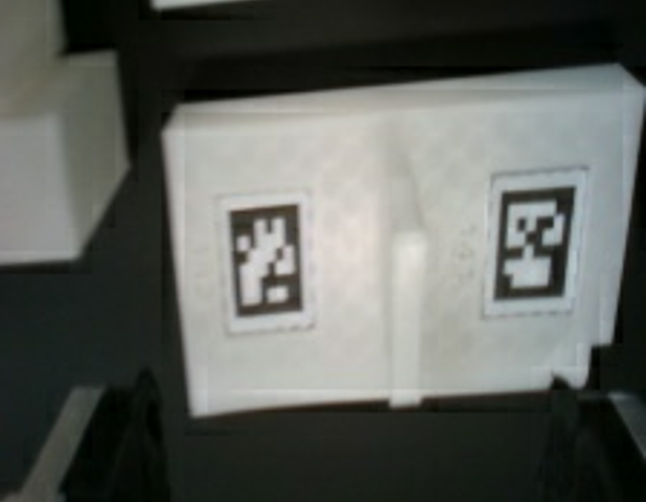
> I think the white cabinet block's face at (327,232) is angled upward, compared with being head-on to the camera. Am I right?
No
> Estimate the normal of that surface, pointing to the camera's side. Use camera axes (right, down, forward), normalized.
(-0.01, 0.47, -0.88)
